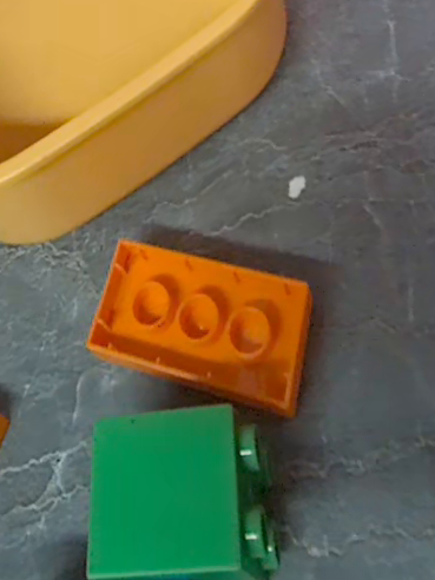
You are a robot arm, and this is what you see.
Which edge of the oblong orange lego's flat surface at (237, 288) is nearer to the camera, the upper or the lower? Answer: lower
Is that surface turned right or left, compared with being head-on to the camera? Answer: left
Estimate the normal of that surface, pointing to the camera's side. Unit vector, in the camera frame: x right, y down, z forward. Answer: x=-0.27, y=-0.30, z=-0.91
